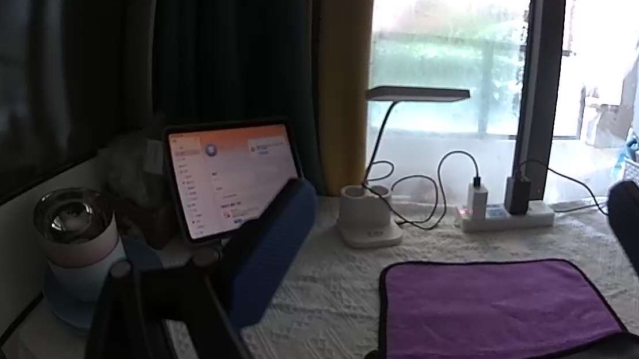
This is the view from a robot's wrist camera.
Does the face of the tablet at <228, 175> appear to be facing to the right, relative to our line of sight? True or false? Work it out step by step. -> Normal (right, down, forward): (0.55, -0.16, -0.82)
Result: True.
